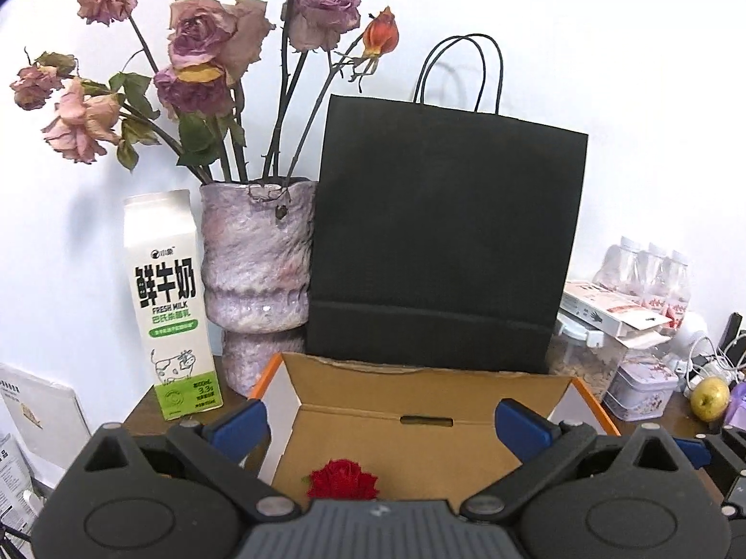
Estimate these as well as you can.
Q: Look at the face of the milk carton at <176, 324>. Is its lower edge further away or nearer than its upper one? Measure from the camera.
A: further away
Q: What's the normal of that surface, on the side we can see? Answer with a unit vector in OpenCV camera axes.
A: x=0.58, y=0.28, z=-0.77
